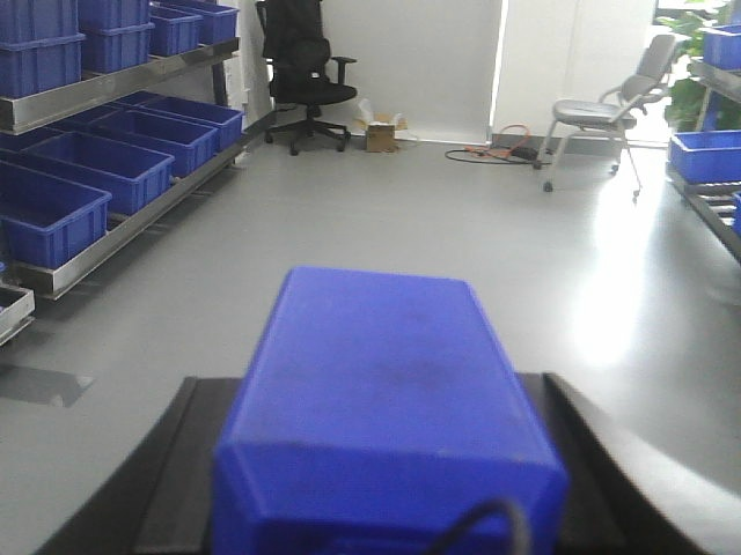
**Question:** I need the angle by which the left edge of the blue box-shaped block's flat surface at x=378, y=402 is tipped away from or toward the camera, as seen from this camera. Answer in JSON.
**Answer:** {"direction": "toward", "degrees": 5}

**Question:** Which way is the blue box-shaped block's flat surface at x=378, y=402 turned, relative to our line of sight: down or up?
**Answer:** up

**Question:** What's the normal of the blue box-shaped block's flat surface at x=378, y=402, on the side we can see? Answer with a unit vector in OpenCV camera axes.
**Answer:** (0.05, -0.90, -0.42)

